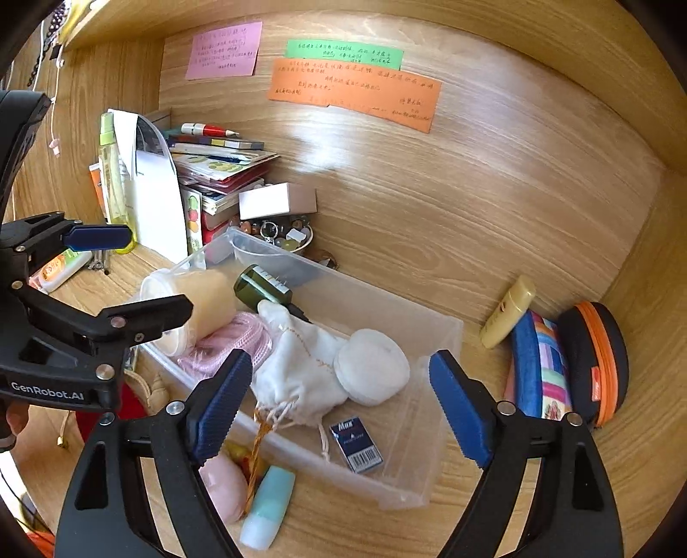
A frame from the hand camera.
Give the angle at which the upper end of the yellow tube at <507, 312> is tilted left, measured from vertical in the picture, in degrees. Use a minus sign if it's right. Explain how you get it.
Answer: Ends: upper <529, 278>; lower <483, 345>
Result: -35
